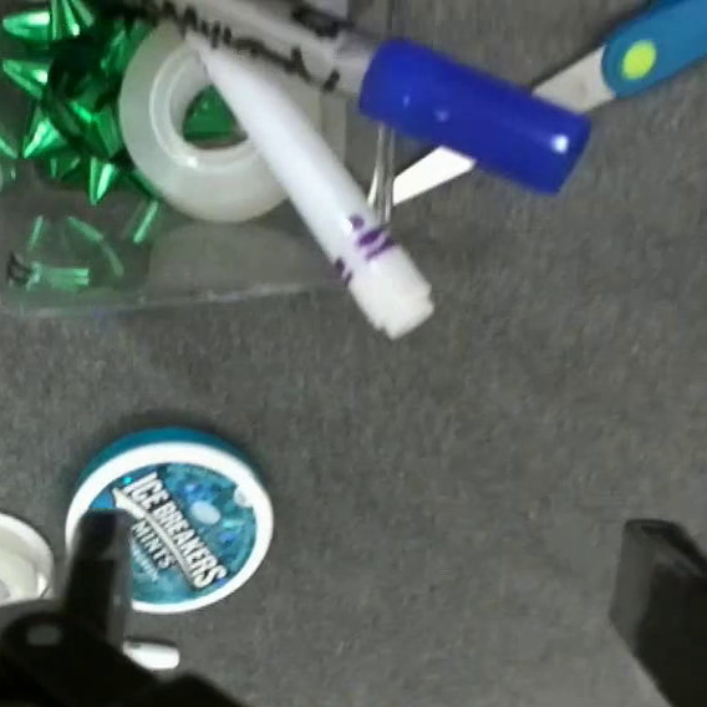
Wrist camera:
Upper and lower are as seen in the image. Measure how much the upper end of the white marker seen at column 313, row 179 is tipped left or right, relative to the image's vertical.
35 deg left
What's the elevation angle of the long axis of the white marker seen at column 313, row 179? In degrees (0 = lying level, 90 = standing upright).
36 deg
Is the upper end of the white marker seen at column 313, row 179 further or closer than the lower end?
Further
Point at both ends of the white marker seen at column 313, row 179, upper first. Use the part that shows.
column 203, row 22 and column 416, row 326
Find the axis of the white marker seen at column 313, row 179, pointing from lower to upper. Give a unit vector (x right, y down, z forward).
x=-0.56, y=-0.82, z=0.12
